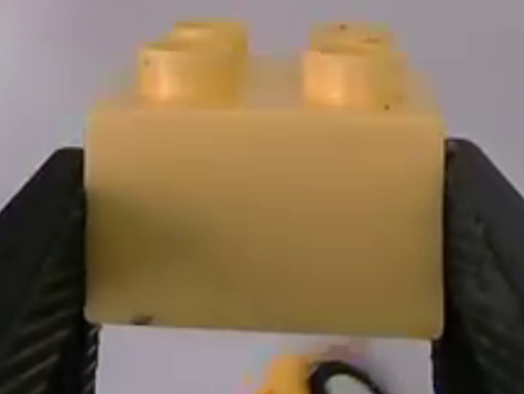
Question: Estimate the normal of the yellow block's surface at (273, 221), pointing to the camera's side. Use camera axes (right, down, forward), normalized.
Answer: [-0.06, 0.33, -0.94]

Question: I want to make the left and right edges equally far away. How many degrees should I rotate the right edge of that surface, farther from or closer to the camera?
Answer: Turn it 3° farther from the camera.

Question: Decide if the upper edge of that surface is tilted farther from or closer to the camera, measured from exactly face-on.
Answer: Closer to the camera.

